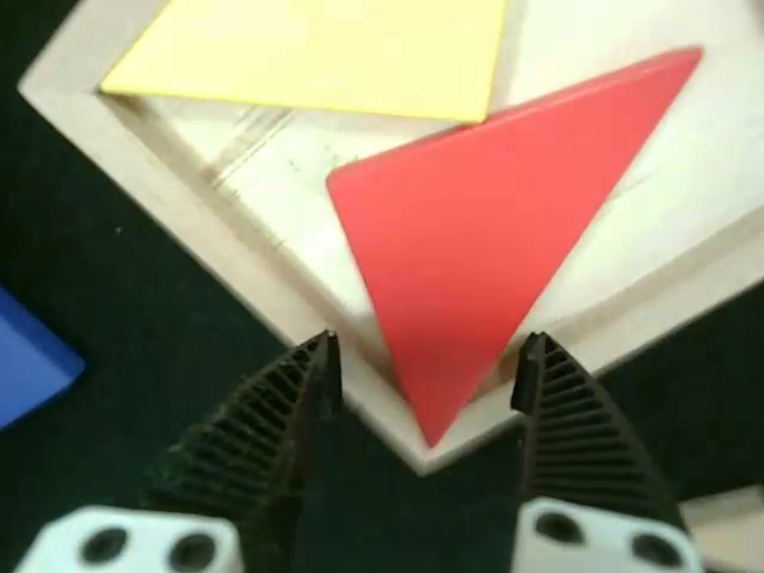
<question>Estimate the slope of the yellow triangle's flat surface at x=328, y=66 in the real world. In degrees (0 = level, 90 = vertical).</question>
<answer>2 degrees</answer>
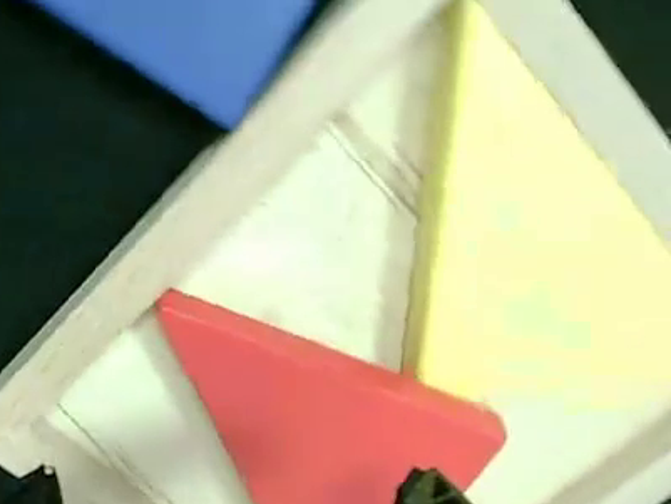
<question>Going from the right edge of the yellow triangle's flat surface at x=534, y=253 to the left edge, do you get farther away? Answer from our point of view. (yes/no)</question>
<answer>no</answer>
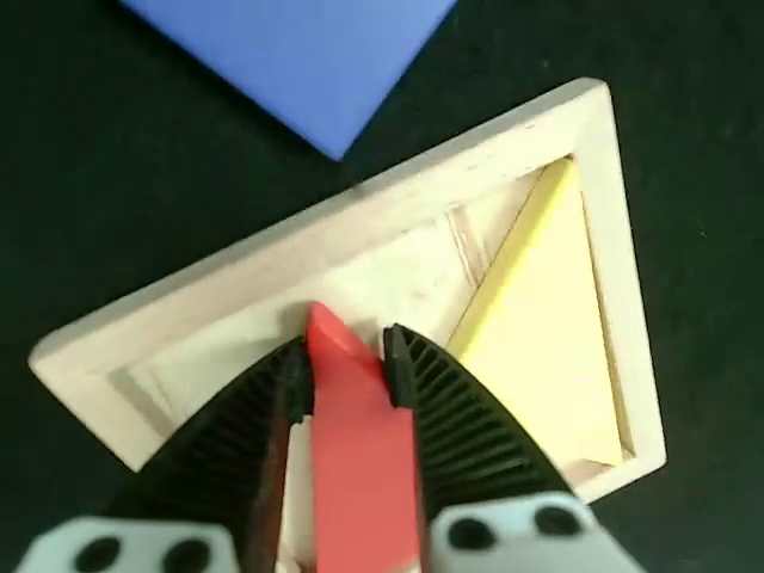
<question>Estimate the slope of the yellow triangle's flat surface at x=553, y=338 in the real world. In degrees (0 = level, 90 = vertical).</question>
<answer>3 degrees</answer>
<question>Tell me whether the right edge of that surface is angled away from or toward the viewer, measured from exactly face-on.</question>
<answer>away</answer>
